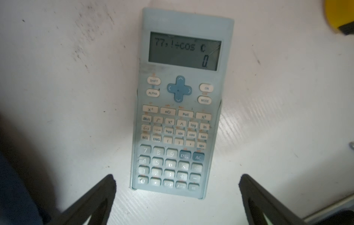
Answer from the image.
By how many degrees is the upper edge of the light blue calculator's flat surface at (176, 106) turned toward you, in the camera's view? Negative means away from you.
8
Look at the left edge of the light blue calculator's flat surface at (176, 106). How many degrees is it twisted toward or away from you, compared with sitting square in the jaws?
away by 2 degrees
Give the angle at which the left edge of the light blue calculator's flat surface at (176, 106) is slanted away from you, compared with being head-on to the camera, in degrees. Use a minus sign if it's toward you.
2
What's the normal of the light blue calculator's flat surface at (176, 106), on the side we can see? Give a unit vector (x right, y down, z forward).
x=-0.04, y=0.18, z=-0.98
